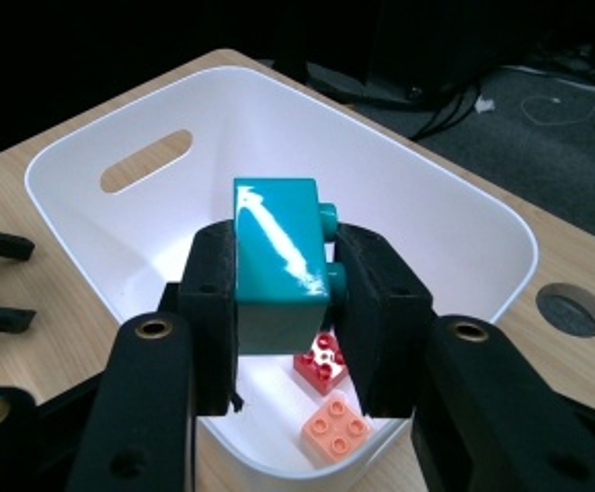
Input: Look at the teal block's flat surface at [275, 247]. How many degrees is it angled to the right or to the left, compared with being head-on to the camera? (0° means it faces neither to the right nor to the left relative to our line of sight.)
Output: 1 deg to the right
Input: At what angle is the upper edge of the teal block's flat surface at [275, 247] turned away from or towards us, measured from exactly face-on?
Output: 36 deg away from us
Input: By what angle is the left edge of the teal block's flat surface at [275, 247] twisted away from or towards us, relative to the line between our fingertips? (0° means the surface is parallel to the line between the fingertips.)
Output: 3 deg away from us
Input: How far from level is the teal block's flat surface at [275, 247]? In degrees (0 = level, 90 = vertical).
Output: 5 deg
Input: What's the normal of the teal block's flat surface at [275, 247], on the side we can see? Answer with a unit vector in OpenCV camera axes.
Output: x=0.05, y=-0.59, z=-0.81
